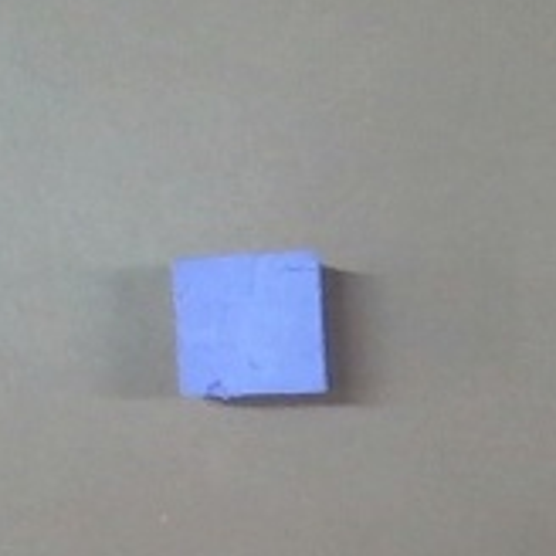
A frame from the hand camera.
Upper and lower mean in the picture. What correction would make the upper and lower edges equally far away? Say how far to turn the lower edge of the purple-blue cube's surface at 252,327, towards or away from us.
0°
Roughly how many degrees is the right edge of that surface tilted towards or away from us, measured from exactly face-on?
towards by 3°
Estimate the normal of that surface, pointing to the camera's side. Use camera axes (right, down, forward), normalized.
(-0.04, -0.04, -1.00)
